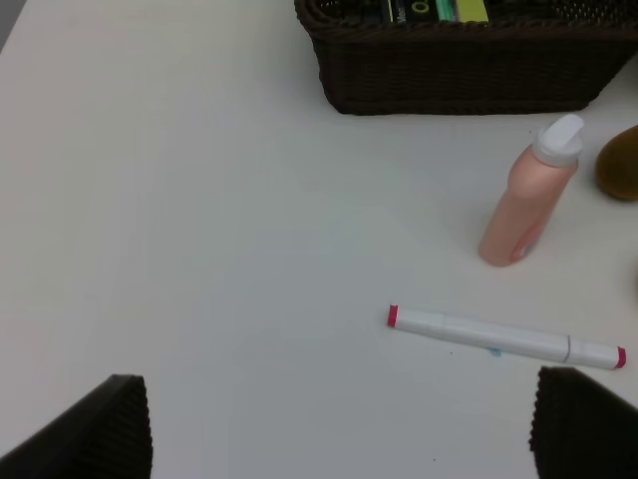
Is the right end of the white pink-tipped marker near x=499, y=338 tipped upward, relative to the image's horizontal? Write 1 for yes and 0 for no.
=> 0
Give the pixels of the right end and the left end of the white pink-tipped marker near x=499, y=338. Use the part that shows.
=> x=625, y=362 and x=387, y=316
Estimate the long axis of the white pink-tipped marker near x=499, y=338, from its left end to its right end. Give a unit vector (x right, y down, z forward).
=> x=0.98, y=0.17, z=-0.12
